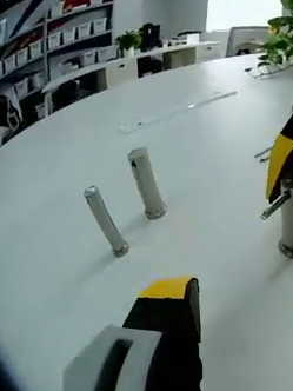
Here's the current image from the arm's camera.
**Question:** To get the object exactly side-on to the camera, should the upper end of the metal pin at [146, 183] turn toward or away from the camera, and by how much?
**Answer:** Turn it 30 degrees away from the camera

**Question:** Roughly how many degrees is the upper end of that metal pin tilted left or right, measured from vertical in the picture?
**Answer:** 18 degrees left

